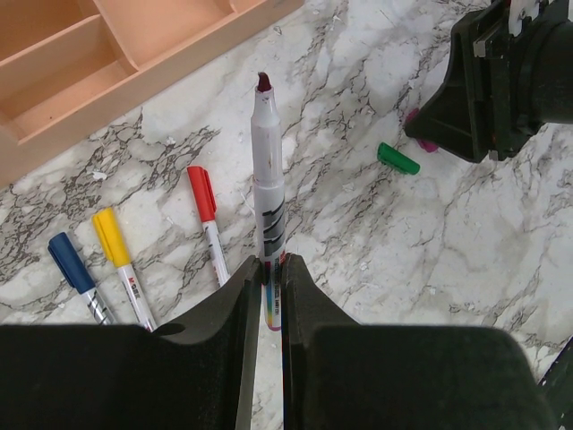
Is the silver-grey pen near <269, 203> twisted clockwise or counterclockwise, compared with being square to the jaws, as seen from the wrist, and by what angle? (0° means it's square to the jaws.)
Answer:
0 deg
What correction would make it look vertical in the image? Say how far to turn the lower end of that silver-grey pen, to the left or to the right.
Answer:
turn it 2 deg to the left
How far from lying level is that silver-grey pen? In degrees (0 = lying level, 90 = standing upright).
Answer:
43 deg
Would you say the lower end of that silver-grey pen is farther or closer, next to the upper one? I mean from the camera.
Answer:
farther
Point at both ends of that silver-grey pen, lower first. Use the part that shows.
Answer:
<275, 331> and <264, 72>
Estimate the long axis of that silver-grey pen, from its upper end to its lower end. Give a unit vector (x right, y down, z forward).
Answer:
[0.00, 0.77, 0.64]
